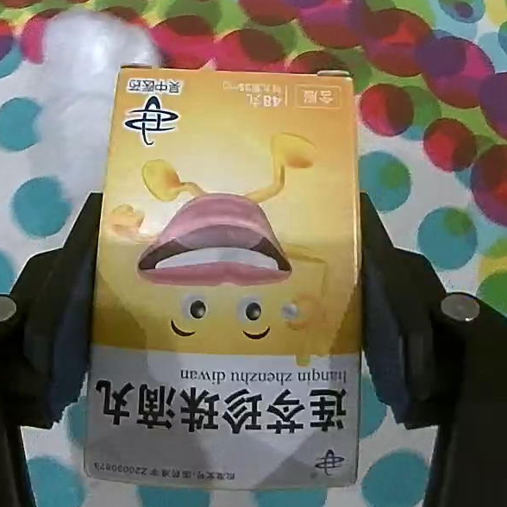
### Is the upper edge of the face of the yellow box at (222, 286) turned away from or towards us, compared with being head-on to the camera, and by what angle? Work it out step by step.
Normal (right, down, forward): x=0.02, y=-0.15, z=-0.99
Result: Away by 5 degrees

